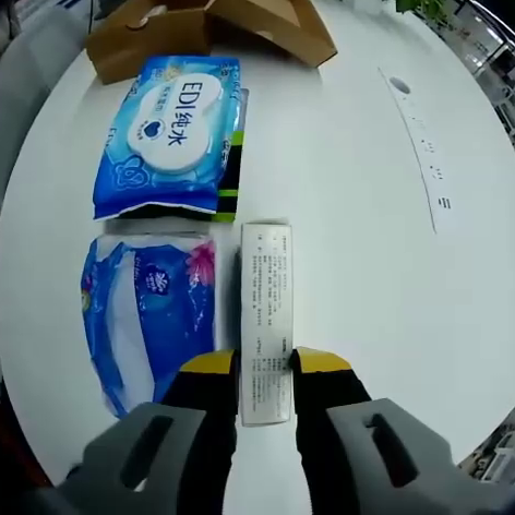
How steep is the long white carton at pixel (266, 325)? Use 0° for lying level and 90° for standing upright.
11 degrees
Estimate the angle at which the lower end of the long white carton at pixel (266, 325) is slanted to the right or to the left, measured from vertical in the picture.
0 degrees
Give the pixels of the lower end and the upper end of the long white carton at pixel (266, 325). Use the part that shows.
(265, 425) and (267, 224)
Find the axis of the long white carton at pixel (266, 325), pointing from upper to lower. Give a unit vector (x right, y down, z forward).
[-0.02, 0.94, -0.33]
